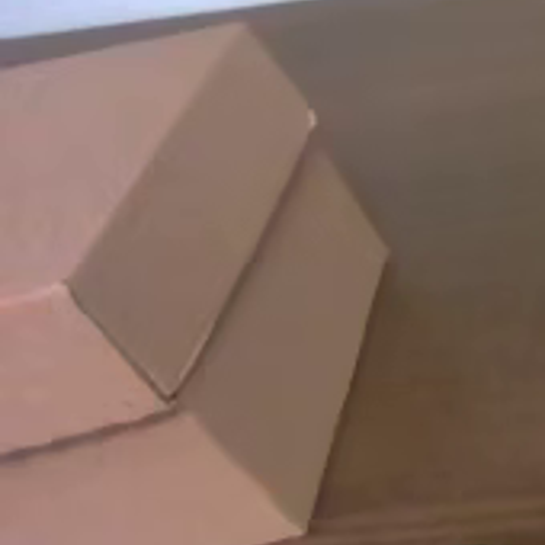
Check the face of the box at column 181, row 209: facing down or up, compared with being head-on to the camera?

up

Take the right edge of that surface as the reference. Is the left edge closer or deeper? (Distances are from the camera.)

closer

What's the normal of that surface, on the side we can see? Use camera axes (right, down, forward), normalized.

(0.83, -0.26, -0.50)

